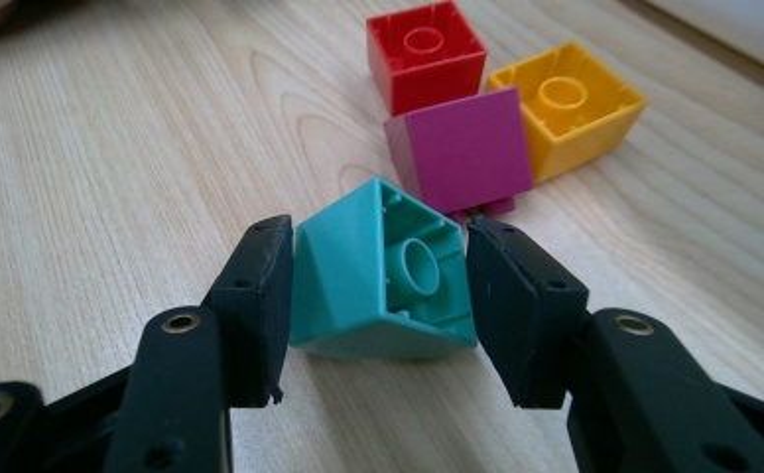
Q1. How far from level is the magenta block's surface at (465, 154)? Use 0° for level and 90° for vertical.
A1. 44°

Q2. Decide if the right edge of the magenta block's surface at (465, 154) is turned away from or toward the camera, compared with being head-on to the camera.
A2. away

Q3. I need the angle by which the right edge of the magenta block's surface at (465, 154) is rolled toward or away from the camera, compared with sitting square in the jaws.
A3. 4° away

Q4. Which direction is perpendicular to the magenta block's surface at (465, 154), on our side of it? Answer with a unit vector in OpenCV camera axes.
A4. x=0.15, y=0.22, z=-0.96

